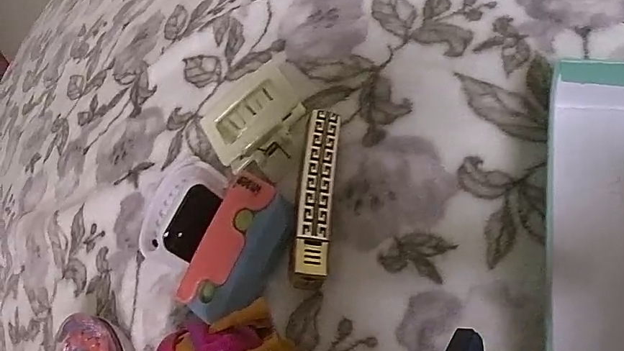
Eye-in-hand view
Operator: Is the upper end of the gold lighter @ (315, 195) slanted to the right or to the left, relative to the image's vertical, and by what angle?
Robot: 6 deg to the right
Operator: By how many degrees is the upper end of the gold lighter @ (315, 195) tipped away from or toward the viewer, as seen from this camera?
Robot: 25 deg away from the viewer
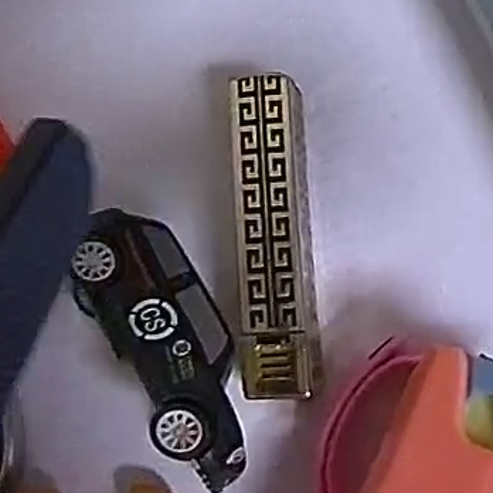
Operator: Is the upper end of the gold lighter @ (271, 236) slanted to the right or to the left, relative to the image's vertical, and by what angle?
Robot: 4 deg to the left
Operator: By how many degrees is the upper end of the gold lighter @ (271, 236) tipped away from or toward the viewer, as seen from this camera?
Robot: 8 deg away from the viewer
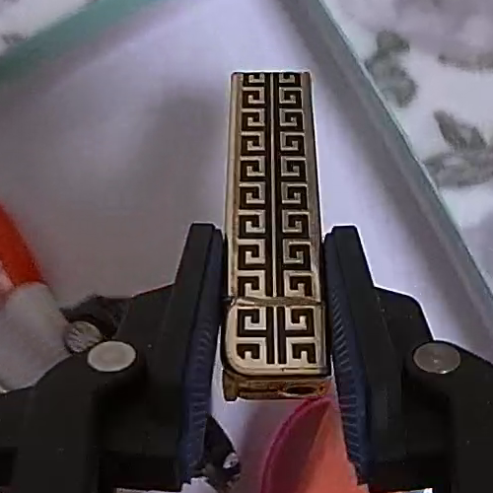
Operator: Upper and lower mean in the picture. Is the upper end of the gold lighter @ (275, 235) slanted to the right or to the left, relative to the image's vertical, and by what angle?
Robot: 1 deg to the left
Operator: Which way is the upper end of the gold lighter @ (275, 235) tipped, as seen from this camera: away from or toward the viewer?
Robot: away from the viewer
